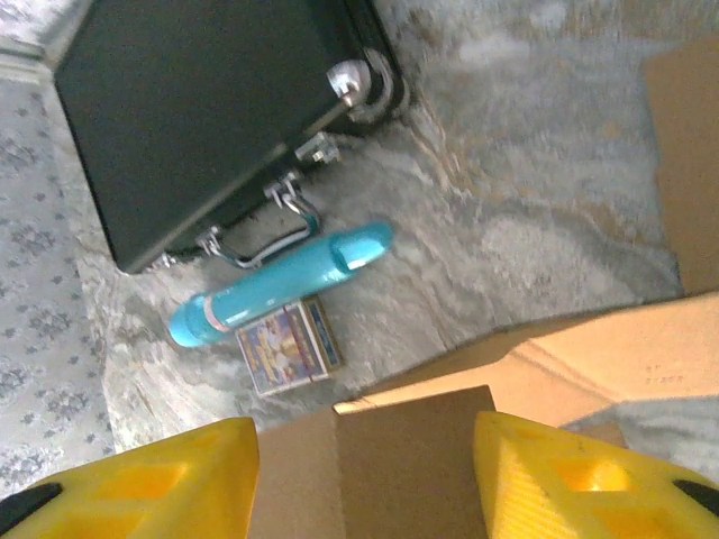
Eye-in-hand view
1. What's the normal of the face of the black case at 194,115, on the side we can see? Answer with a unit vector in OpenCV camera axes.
[-0.58, 0.17, -0.79]
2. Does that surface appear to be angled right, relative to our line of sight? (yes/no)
No.
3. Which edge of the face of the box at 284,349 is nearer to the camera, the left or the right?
The right edge.
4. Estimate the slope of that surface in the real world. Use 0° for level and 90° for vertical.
0 degrees.
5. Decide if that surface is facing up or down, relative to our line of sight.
Down.
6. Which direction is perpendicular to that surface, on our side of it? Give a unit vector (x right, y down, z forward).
[-0.59, 0.15, -0.79]
